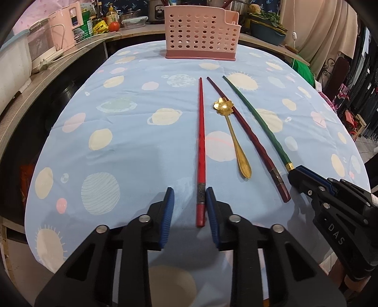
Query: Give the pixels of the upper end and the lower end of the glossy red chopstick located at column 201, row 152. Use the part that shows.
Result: column 200, row 77 and column 200, row 227
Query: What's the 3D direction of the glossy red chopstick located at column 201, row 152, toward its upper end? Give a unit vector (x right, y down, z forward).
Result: [0.05, -0.83, 0.55]
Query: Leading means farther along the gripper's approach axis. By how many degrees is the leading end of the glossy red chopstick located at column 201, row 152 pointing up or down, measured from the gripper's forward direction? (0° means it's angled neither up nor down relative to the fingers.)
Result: 41° up.
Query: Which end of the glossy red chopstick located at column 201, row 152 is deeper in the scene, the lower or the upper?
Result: The upper end.
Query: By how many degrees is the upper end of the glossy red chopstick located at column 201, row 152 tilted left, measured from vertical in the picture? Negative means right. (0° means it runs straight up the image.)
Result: 0
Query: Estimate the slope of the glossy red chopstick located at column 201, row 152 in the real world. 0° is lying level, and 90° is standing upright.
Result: 0°.
